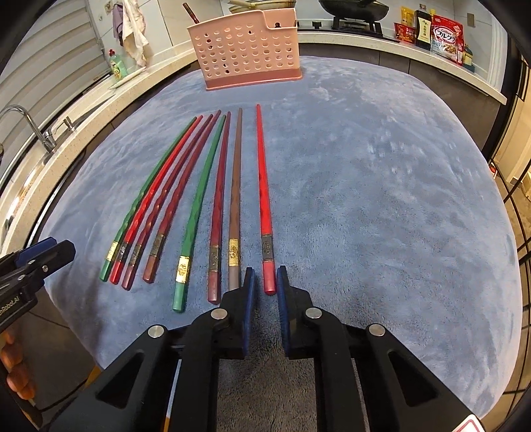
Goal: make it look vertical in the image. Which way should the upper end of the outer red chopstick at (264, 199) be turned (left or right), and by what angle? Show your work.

Ends: upper (258, 104); lower (270, 295)
Result: Turn it 4° right

